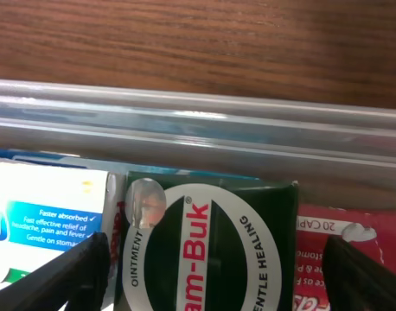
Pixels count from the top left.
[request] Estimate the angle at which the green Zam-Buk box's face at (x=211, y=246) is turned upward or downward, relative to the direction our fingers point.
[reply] 32° up
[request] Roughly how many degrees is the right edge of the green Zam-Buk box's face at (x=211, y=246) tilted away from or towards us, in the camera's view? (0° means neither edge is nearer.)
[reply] 6° towards
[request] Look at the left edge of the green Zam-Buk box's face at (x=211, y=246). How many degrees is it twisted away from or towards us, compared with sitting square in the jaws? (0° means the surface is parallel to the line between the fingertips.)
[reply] 5° away
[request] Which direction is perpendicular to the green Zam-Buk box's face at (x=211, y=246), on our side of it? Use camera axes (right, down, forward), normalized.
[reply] [-0.16, -0.13, -0.98]
